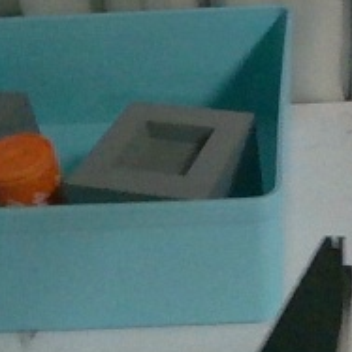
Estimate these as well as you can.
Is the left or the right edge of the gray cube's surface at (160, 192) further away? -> Left
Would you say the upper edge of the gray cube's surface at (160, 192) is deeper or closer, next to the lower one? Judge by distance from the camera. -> Deeper
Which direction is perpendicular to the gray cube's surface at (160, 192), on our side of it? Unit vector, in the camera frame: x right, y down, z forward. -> [-0.14, -0.77, -0.62]
